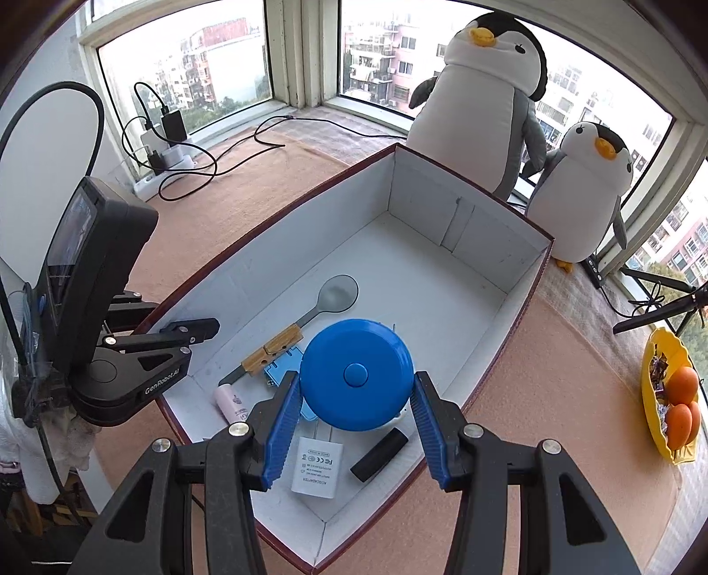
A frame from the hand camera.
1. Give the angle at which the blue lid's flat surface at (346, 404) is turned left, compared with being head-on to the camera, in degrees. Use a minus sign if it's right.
3
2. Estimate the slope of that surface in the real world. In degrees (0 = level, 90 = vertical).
16°
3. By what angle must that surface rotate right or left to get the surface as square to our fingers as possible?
turn it right by 2°
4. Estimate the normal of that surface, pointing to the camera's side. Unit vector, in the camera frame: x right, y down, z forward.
[-0.03, -0.28, -0.96]
